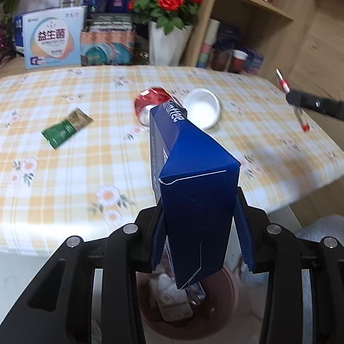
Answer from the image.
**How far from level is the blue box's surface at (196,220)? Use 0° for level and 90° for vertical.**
69 degrees

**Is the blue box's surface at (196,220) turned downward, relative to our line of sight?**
Yes

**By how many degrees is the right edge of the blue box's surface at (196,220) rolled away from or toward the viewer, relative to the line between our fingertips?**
18 degrees away

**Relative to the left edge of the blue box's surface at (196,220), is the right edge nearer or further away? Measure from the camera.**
Further away

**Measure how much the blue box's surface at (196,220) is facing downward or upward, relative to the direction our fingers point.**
8 degrees down

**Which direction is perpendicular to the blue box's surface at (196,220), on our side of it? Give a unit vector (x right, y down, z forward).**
(0.19, 0.51, -0.84)

